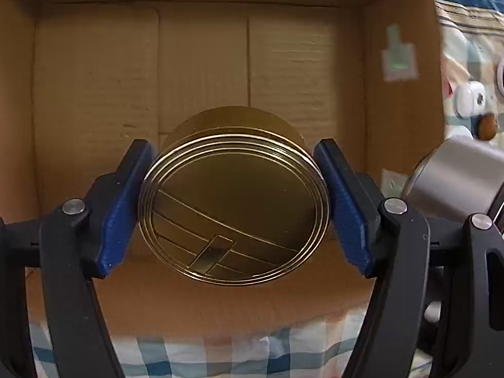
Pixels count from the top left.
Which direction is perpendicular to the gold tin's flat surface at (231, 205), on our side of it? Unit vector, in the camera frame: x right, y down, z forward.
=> [0.04, 0.45, -0.89]
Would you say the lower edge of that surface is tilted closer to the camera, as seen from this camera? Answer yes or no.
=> No.
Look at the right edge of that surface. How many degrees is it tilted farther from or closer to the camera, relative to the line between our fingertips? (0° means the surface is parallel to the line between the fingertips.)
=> Closer by 2°.
